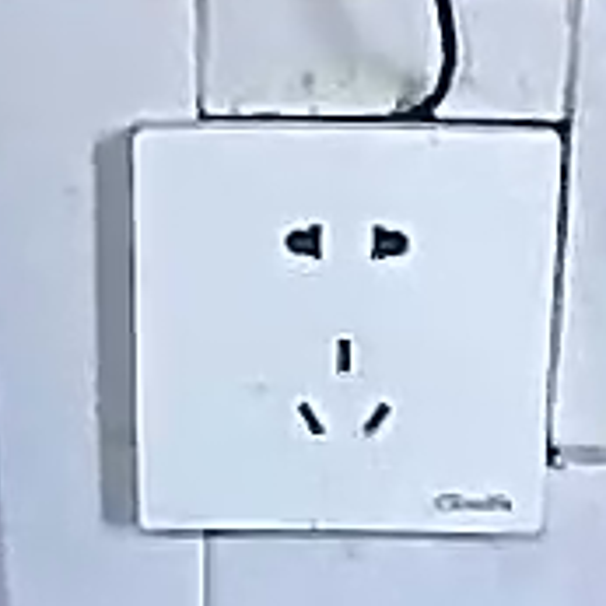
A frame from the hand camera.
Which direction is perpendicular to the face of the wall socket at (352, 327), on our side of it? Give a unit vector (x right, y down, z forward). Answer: x=0.03, y=0.25, z=-0.97
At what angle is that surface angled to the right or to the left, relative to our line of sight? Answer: right by 3 degrees
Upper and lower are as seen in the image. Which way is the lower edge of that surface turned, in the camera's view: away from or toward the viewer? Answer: away
